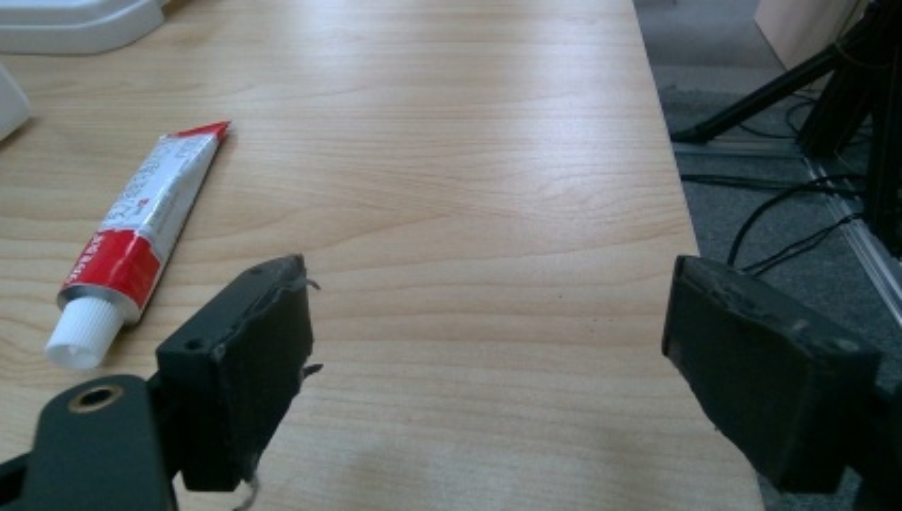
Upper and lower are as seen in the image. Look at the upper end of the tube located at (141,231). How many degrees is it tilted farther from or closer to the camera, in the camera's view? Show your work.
Ends: upper (210,113); lower (63,366)
Axis, lower to upper (right, down, forward): (-0.09, -0.70, 0.71)
Result: 45 deg farther
